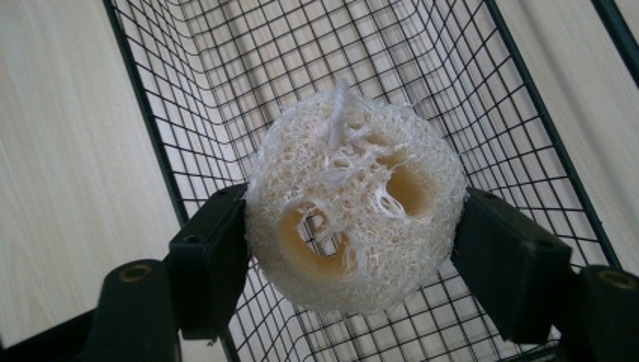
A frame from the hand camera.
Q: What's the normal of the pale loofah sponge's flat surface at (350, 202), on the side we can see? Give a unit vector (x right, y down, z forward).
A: x=0.04, y=0.11, z=-0.99
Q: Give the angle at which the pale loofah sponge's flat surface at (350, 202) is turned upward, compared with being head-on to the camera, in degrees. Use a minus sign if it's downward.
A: -10
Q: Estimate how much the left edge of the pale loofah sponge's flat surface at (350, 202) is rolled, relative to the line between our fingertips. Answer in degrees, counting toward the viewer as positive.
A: 2
